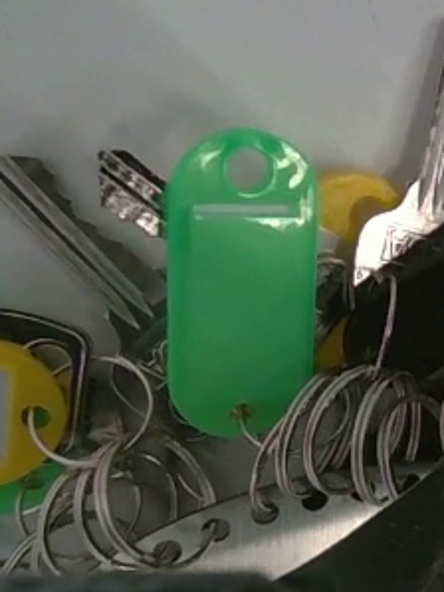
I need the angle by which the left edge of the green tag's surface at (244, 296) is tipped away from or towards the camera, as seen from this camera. 1° towards
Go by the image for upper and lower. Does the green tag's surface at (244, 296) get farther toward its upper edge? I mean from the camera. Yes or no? no
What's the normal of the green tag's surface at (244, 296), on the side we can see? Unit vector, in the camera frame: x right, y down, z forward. x=-0.01, y=0.21, z=-0.98
